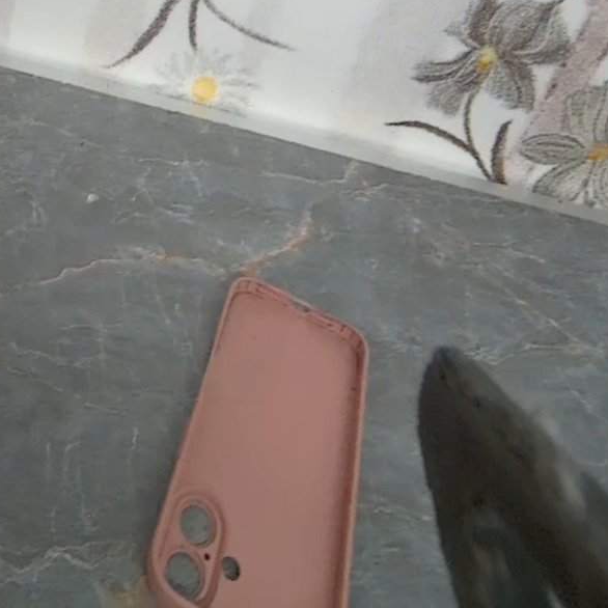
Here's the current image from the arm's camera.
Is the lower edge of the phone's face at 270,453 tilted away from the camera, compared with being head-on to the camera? No.
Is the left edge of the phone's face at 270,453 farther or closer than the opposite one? Closer.
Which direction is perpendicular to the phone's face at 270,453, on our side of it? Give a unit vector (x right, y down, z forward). [0.31, -0.60, -0.74]
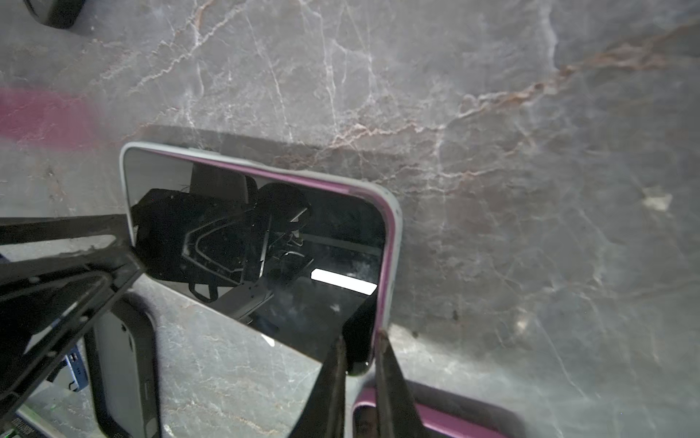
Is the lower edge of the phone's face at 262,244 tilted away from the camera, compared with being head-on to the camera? Yes.
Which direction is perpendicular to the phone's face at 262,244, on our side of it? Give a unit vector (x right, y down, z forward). [-0.36, 0.28, -0.89]
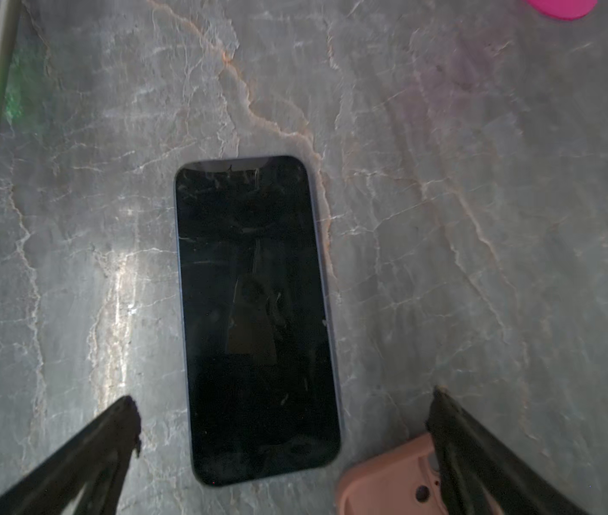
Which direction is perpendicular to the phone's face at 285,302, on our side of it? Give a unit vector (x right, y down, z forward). [0.20, -0.15, -0.97]
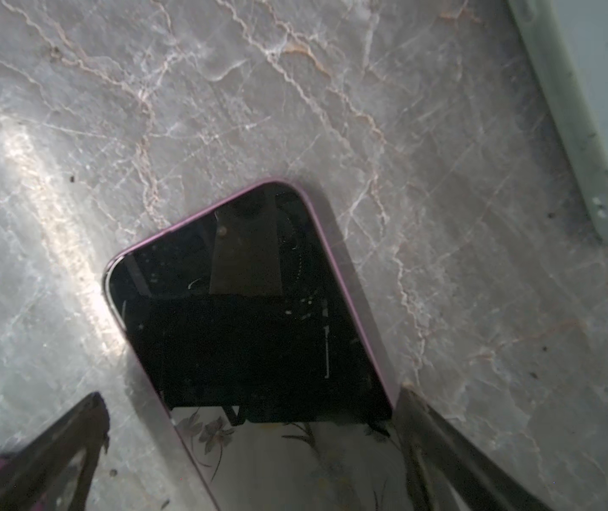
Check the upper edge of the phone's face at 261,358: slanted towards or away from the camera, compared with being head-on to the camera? Towards the camera.
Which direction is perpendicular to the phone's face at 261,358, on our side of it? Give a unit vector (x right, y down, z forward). [0.18, 0.15, -0.97]
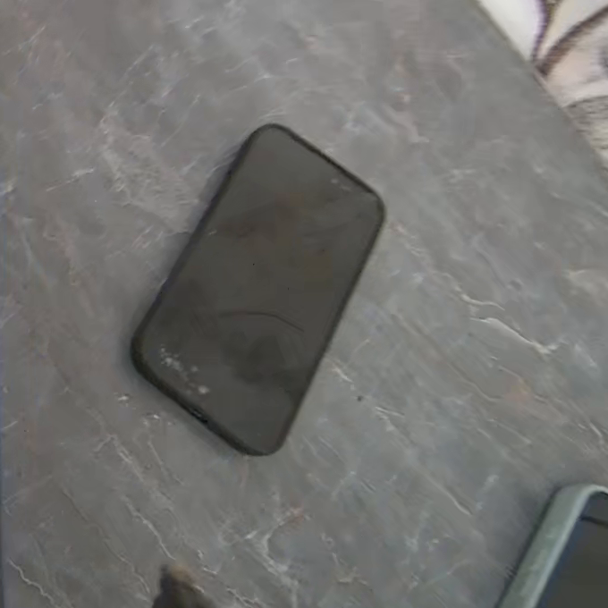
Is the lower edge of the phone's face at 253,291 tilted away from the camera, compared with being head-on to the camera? No.
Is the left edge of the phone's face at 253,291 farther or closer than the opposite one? Closer.
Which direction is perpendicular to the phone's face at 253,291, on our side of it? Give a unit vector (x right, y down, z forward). [0.65, -0.26, -0.71]
